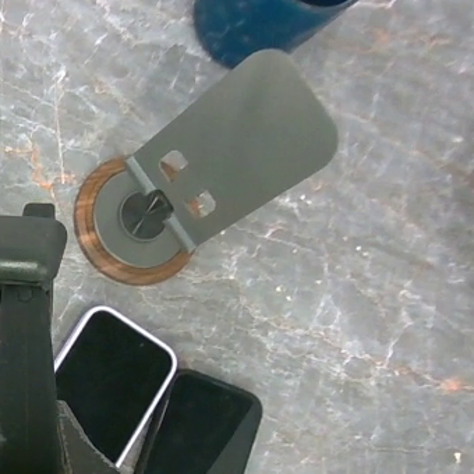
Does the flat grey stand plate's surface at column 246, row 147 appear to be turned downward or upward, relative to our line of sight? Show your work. Normal (right, down, forward): (-0.27, 0.30, -0.92)
Result: down
